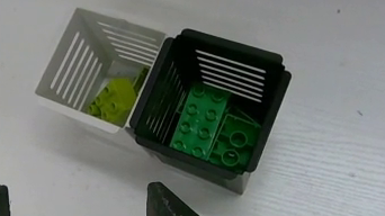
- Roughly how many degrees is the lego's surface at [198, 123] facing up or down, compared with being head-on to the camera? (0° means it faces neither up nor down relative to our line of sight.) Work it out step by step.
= Normal (right, down, forward): [-0.10, -0.29, -0.95]
Result: 15 deg up.
